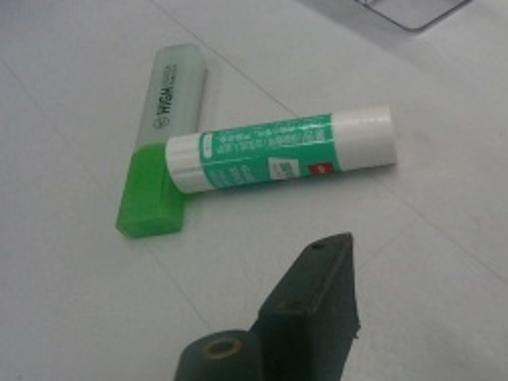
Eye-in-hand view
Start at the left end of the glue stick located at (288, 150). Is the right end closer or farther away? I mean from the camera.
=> closer
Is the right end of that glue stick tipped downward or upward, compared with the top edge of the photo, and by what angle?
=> 8 degrees up
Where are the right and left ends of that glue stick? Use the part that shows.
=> (394, 135) and (168, 167)
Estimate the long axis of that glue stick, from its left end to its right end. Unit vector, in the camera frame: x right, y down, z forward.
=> [0.94, -0.16, -0.30]
